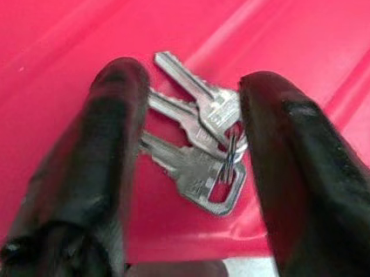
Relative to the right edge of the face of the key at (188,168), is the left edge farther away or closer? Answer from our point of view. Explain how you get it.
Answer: Normal (right, down, forward): (0.39, -0.47, -0.79)
Result: closer
